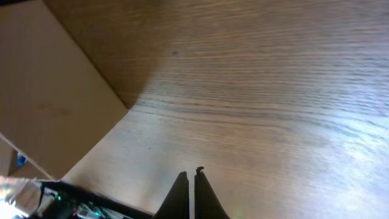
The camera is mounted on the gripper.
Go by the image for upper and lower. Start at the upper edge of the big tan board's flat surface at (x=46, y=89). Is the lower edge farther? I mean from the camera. nope
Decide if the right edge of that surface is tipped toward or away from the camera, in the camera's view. away from the camera
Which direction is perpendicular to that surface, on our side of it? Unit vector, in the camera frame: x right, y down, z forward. x=0.82, y=-0.21, z=-0.54
